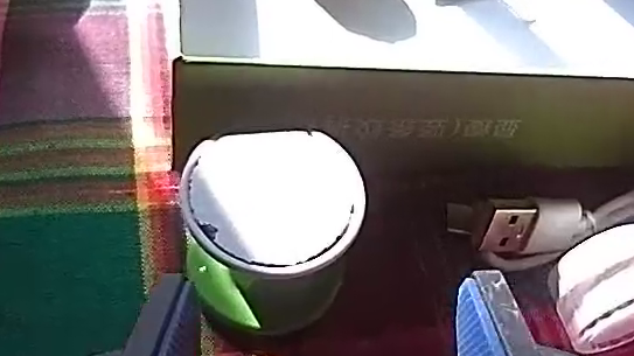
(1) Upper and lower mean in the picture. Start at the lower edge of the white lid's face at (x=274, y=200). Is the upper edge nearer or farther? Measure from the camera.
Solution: Farther
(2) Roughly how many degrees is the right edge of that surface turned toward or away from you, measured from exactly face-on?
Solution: 4° away
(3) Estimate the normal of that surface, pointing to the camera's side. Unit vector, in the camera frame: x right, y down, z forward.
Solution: x=0.11, y=-0.55, z=-0.83
